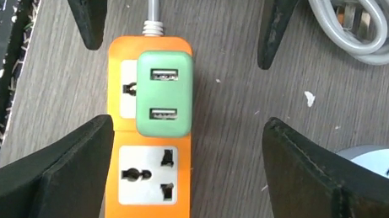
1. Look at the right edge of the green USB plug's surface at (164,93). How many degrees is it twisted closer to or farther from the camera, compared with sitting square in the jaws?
1 degree farther from the camera
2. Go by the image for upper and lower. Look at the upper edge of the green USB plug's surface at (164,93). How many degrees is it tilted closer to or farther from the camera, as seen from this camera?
2 degrees closer to the camera
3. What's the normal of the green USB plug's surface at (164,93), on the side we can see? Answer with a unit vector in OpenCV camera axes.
(0.03, 0.07, -1.00)
